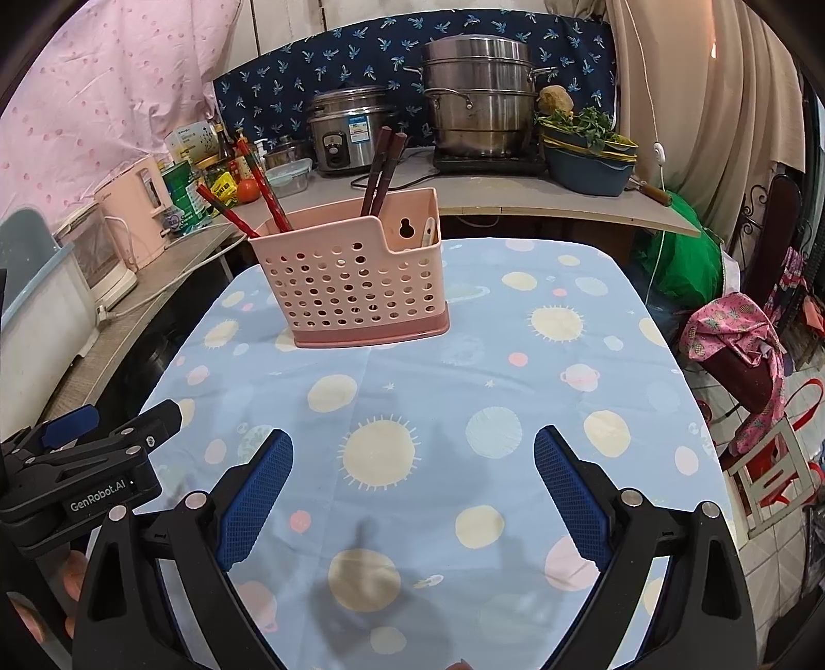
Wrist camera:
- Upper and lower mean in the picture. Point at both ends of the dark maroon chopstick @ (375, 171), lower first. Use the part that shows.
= (364, 216) and (388, 126)
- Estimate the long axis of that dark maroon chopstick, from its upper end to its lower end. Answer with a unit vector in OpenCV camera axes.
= (-0.28, 0.61, 0.74)
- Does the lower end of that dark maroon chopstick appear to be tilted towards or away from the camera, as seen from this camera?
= Away
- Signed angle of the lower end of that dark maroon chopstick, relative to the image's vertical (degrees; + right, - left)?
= -15
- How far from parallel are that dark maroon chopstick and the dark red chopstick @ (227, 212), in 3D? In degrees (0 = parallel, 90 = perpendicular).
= 44 degrees
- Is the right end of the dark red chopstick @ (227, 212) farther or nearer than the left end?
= Farther
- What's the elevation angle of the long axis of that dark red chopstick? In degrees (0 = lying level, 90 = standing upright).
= 65 degrees
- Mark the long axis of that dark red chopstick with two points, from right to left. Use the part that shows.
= (257, 239) and (197, 186)
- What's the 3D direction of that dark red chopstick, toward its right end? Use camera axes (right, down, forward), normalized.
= (0.45, 0.46, 0.77)
